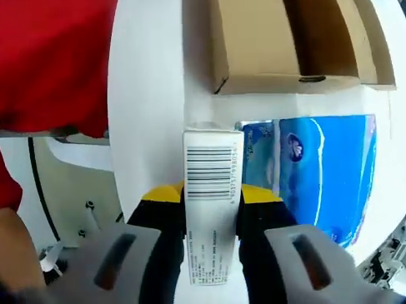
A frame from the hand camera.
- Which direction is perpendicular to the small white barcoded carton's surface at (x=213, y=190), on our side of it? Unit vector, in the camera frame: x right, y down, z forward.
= x=0.06, y=0.19, z=-0.98
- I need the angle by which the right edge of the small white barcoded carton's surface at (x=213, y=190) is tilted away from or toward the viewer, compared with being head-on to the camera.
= away from the viewer by 7°
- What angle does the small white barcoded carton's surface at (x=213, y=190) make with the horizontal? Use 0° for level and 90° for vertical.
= 1°
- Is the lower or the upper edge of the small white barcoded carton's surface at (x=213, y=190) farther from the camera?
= the lower edge
